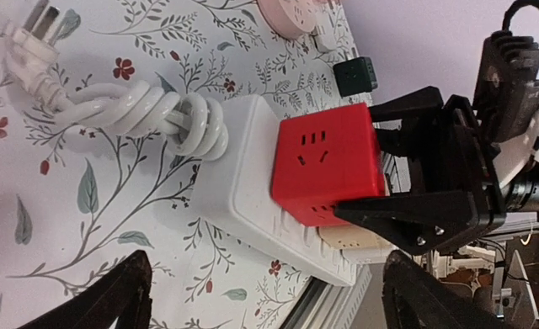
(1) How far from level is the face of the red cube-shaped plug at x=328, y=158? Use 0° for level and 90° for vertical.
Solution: 78°
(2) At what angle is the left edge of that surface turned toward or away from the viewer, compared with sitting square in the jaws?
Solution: Away by 24°
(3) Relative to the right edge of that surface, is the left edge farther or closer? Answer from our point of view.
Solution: Farther
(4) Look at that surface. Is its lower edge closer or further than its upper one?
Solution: Closer
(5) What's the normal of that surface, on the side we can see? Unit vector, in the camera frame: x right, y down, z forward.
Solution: [-0.40, -0.43, -0.81]
